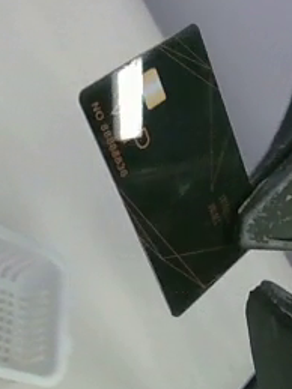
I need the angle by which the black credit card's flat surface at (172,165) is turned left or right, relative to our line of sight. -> right by 38 degrees
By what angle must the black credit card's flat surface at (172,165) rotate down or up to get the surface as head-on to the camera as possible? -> turn it up by 5 degrees
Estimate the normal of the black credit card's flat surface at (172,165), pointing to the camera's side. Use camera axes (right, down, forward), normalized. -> x=0.58, y=0.10, z=-0.81
